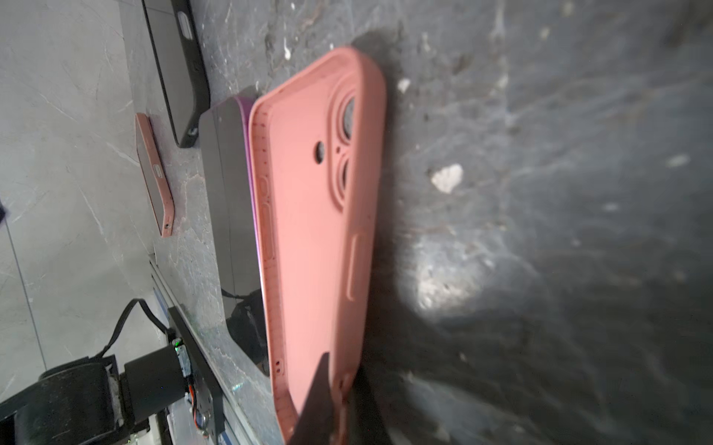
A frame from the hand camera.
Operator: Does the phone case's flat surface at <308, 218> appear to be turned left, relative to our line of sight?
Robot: yes
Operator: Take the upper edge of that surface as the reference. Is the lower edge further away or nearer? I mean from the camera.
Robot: further away
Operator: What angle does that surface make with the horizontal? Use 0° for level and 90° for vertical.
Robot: 1 deg
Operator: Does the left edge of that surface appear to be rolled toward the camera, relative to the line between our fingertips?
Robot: no
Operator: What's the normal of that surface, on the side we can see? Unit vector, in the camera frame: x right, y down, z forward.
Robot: [-0.67, 0.13, -0.73]
